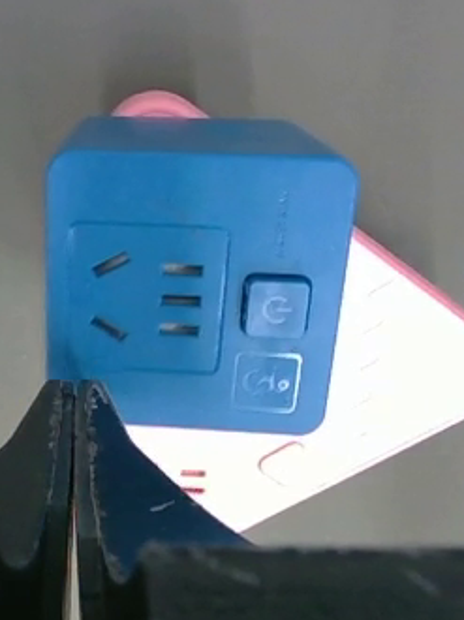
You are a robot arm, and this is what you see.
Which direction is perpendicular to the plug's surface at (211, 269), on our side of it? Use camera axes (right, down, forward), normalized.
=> [0.13, 0.32, -0.94]
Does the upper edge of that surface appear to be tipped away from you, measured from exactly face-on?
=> no
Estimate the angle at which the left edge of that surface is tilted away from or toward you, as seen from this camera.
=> 6 deg toward
